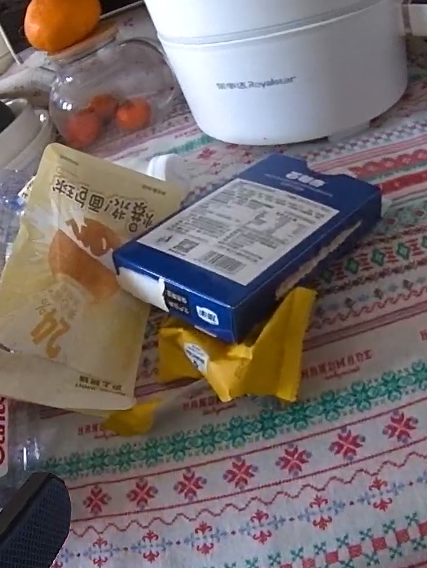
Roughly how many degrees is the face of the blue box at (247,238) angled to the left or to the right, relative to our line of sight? 3° left.
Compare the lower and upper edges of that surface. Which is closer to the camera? Lower.
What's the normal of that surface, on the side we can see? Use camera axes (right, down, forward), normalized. (-0.07, -0.78, -0.63)
